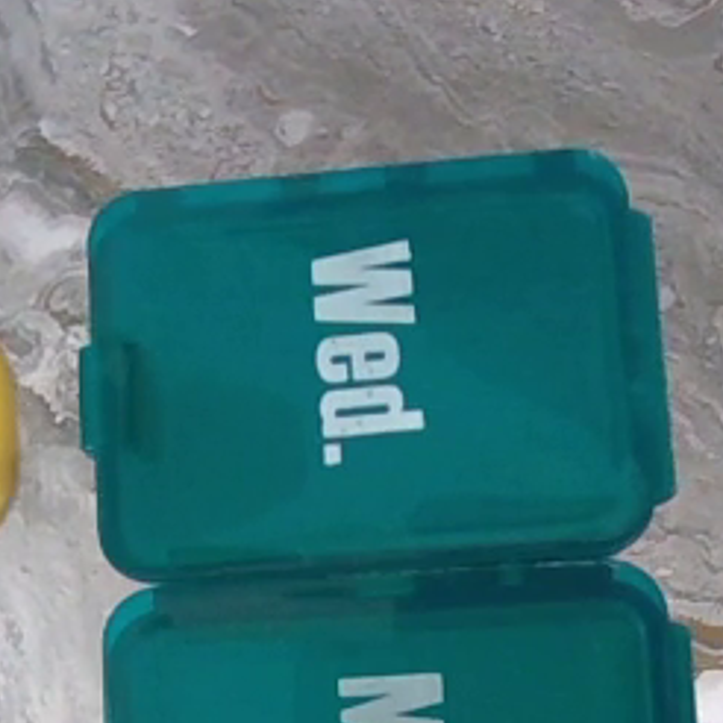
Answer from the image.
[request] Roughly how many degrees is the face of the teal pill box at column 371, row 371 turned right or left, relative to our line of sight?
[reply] 9° left
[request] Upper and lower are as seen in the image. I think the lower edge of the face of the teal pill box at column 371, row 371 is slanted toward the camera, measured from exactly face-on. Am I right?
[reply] yes
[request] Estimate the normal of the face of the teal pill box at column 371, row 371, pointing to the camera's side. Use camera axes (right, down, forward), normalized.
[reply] [-0.15, -0.31, -0.94]
